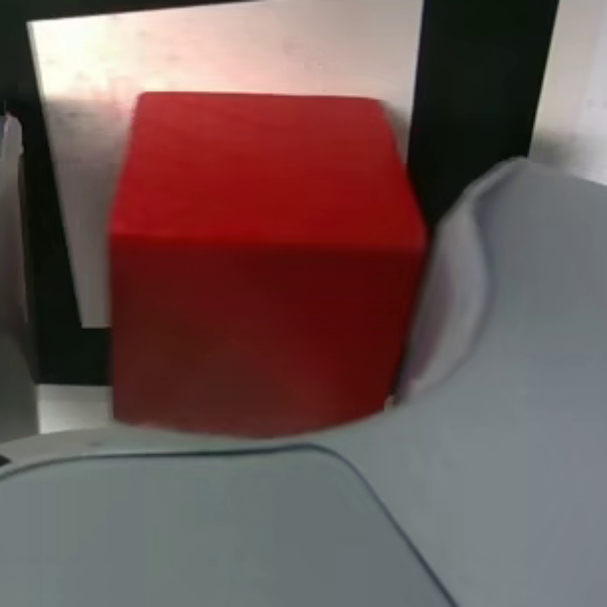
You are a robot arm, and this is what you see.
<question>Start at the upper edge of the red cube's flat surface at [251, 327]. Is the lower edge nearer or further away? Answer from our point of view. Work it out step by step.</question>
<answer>Normal (right, down, forward): (0.06, 0.62, -0.78)
Result: further away</answer>
